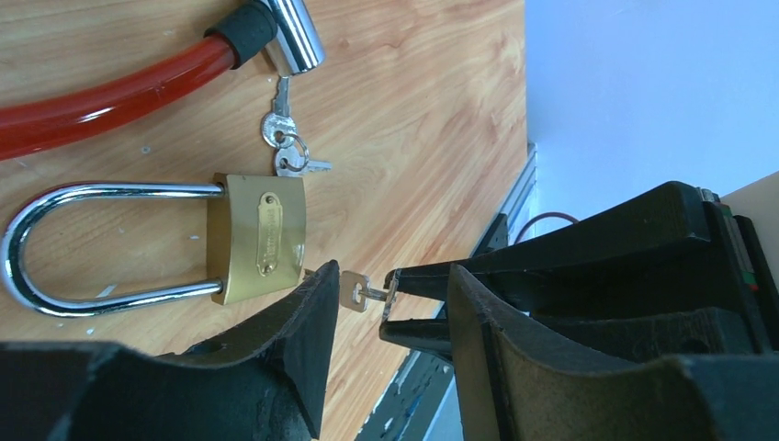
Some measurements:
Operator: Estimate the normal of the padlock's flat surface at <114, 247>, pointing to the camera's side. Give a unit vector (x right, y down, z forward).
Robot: (0.85, 0.12, -0.52)
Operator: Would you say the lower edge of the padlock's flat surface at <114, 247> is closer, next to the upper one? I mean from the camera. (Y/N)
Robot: N
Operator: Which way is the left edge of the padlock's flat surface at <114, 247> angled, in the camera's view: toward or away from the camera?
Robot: toward
